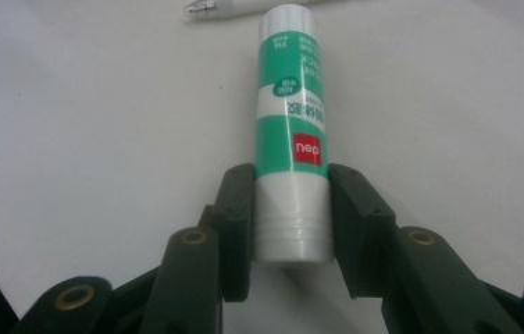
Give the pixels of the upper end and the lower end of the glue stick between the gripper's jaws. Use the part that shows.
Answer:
<291, 4> and <293, 262>
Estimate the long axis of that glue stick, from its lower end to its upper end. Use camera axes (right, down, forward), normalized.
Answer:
x=0.03, y=-0.94, z=0.34
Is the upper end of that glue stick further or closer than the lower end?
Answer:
Further.
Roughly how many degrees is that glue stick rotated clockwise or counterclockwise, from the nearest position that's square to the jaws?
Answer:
2° clockwise.
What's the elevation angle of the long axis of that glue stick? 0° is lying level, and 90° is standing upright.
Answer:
0°.
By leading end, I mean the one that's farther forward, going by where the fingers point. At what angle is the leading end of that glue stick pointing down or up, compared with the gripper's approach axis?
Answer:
53° up.
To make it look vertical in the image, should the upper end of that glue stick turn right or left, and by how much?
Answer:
0°.
